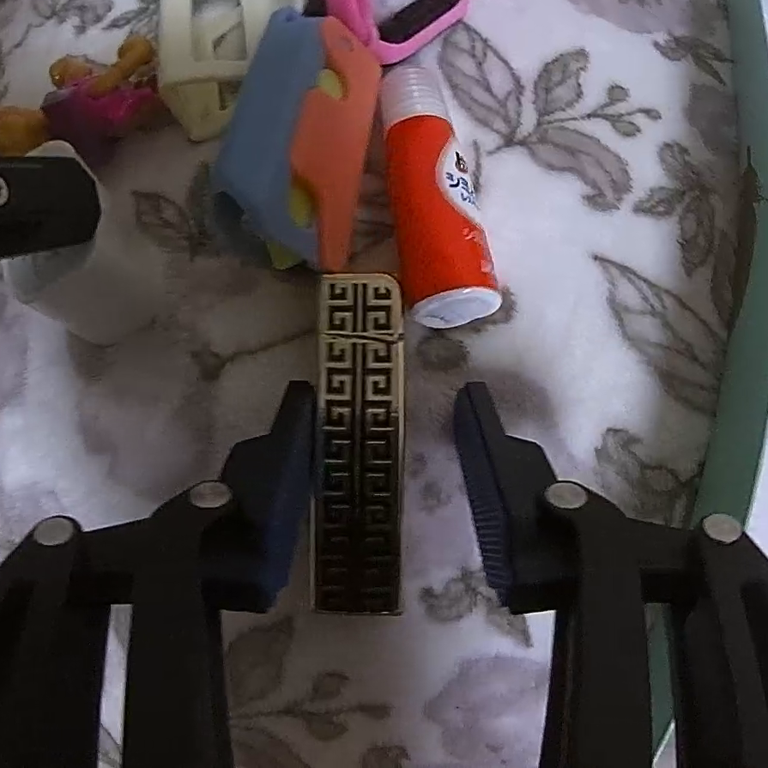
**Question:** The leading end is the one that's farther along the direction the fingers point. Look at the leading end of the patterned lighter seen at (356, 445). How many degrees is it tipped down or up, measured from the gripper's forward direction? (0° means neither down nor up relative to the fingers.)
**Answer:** up by 58 degrees

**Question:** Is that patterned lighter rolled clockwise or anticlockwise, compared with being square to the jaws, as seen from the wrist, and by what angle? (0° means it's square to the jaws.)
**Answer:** anticlockwise by 1 degree

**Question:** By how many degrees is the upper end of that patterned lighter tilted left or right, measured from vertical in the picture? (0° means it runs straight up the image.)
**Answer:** 0 degrees

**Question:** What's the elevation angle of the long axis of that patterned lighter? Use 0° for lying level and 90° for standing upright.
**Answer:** 4 degrees

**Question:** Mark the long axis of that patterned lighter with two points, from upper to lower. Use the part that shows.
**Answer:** (356, 273) and (358, 614)

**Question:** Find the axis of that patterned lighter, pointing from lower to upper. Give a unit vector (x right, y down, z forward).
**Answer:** [-0.01, -1.00, 0.06]

